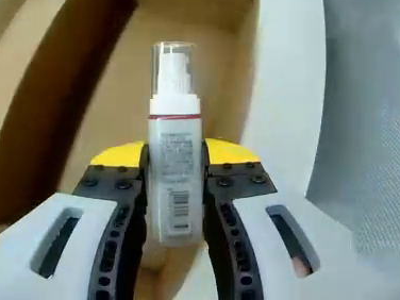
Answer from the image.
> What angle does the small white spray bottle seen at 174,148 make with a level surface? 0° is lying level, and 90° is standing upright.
3 degrees
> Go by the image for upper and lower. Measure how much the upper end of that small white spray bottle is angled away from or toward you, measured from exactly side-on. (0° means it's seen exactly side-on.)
4 degrees toward
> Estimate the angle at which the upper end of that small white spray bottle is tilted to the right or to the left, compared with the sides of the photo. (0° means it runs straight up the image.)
0 degrees
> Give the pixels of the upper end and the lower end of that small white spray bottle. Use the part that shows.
175,41 and 173,251
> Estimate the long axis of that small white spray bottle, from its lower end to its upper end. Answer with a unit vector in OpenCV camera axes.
x=-0.01, y=-1.00, z=-0.06
